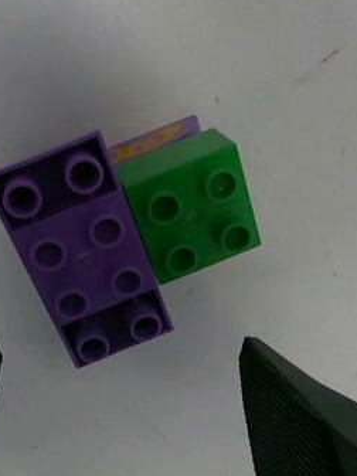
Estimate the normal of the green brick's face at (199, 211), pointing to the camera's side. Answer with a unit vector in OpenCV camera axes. [0.27, 0.38, -0.89]
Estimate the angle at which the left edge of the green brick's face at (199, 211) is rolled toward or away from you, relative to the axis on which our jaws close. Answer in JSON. {"direction": "toward", "degrees": 13}
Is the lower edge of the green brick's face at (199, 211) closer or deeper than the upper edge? Deeper.
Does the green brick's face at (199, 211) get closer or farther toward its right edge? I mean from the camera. Farther.
